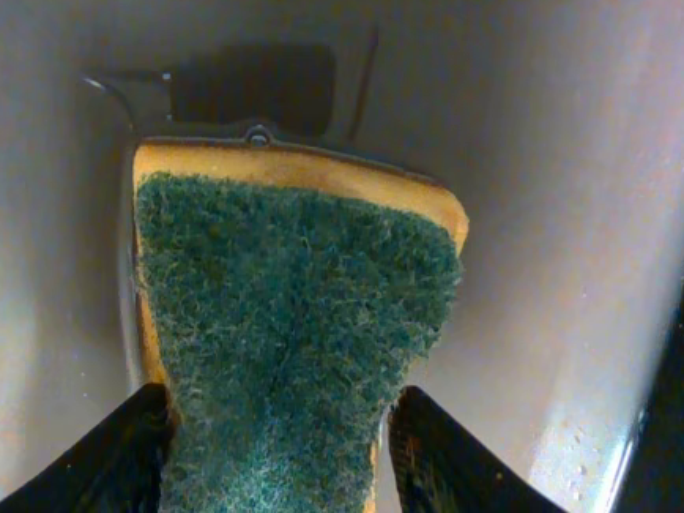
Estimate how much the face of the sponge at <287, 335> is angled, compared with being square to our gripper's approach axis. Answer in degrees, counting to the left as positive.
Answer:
-2
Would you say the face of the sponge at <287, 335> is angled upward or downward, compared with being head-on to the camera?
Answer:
Down
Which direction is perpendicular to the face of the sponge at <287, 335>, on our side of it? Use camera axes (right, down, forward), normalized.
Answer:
(0.15, 0.17, -0.97)
